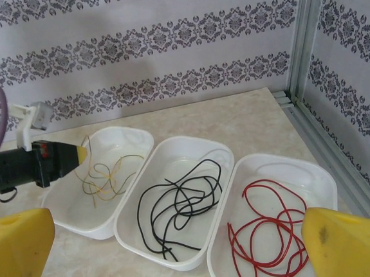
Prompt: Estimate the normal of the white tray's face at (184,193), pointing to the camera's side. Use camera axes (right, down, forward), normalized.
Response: x=-0.14, y=-0.68, z=-0.72

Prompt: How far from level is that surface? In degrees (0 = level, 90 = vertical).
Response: 1°.

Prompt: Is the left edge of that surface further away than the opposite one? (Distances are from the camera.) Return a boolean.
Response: True

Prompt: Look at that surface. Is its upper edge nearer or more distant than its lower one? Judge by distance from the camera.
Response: More distant.

